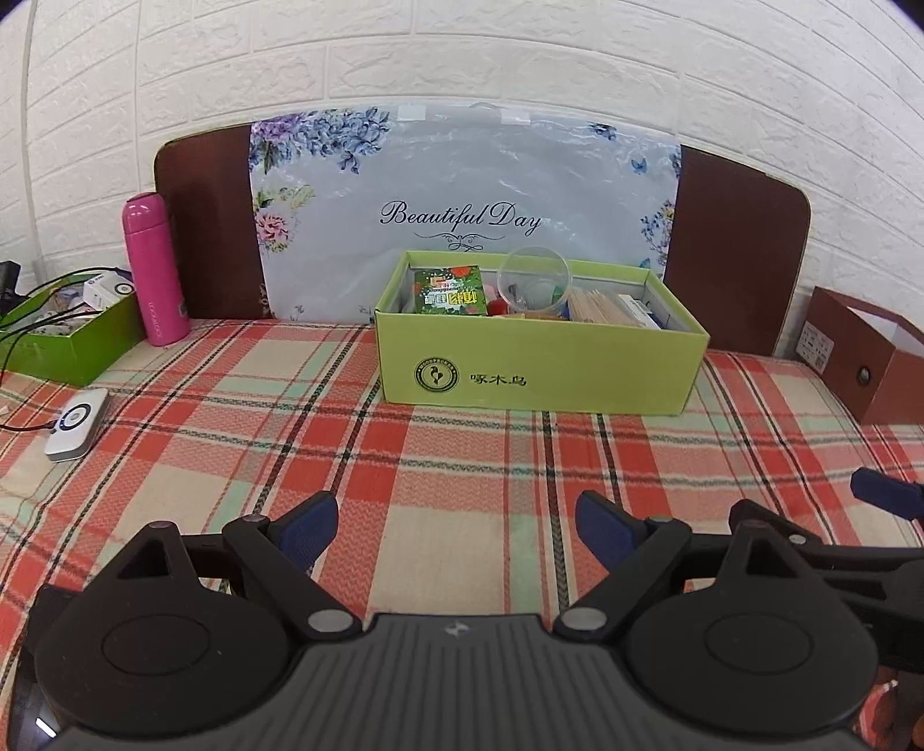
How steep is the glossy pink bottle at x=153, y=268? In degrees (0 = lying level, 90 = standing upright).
85 degrees

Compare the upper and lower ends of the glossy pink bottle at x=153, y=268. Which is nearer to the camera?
the upper end

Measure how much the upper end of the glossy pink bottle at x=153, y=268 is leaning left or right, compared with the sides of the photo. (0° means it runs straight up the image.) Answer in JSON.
{"direction": "left", "degrees": 12}

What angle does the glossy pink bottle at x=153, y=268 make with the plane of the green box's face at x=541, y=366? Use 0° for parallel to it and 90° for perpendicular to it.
5 degrees

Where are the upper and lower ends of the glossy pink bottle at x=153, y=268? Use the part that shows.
x=140, y=194 and x=172, y=342

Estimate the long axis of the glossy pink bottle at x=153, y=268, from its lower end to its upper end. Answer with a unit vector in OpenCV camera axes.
[-0.01, -0.87, -0.50]

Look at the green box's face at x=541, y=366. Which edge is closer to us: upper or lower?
the upper edge

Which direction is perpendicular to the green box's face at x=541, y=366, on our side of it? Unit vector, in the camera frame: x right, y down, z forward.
[-0.04, 0.57, -0.82]

